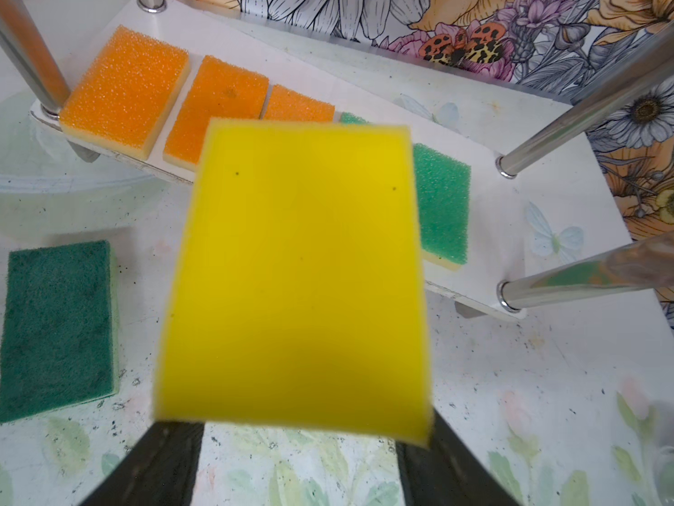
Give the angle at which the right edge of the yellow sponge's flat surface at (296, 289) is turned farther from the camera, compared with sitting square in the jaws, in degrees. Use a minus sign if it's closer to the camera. -1
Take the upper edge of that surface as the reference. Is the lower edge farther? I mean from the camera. no
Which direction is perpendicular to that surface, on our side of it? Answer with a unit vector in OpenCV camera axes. (0.10, -0.28, -0.95)
